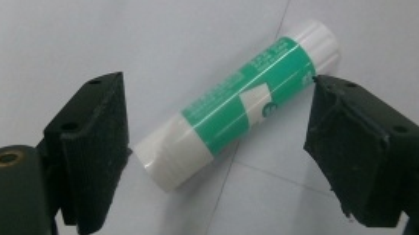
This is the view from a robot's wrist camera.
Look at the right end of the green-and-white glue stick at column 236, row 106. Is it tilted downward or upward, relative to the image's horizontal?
up
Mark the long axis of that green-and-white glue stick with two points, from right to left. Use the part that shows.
column 332, row 33 and column 148, row 173
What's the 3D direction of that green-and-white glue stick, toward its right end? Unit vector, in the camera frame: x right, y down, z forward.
(0.80, -0.60, 0.06)
